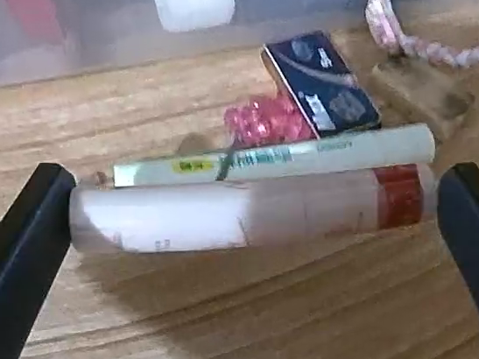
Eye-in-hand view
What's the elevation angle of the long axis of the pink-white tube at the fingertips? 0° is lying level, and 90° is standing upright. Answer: 3 degrees.
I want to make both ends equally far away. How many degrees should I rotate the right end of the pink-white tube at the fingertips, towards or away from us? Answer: Turn it towards us by 7 degrees.
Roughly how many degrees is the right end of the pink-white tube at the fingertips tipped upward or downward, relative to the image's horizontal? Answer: Upward by 5 degrees.
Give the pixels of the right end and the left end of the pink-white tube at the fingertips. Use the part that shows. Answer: [437, 191] and [70, 223]
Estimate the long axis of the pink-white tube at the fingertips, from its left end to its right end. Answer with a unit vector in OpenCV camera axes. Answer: x=0.99, y=-0.08, z=0.09
